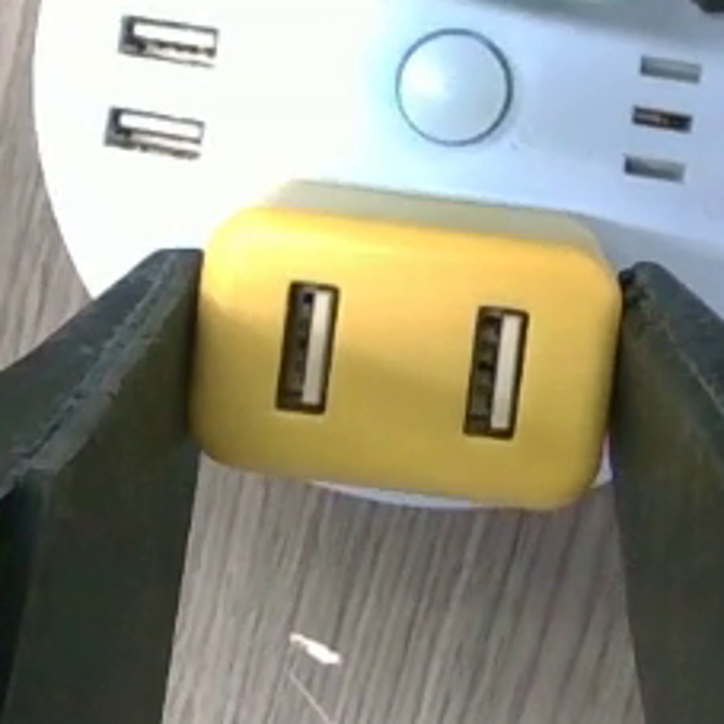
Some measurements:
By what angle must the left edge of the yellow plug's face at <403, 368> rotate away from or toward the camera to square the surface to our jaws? Turn it toward the camera by 2 deg.
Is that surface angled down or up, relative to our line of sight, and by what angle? Down by 8 deg.
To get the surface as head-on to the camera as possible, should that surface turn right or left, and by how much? Turn it right by 3 deg.
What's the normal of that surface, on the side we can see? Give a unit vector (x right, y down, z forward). (-0.09, 0.14, -0.99)
